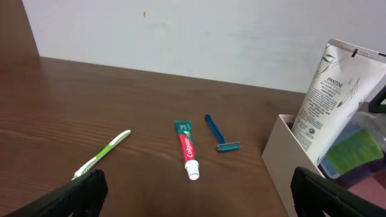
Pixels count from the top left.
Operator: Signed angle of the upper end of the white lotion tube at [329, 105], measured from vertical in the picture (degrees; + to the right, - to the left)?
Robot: 31
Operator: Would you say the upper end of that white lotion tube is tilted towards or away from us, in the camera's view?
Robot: Towards us.
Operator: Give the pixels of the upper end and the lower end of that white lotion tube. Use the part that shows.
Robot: [365, 45] and [299, 156]
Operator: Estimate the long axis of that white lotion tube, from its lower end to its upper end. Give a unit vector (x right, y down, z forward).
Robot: x=0.19, y=-0.86, z=-0.47
